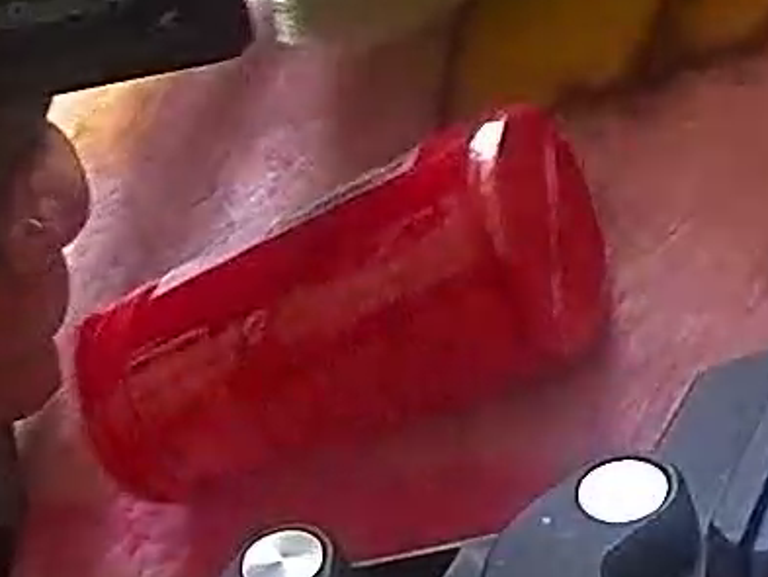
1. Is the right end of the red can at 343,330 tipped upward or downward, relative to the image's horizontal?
upward
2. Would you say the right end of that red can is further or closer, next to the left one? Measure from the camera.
closer
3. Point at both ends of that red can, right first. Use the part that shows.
601,209 and 93,448
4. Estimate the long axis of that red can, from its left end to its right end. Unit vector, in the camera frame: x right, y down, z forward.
[0.74, -0.35, -0.57]
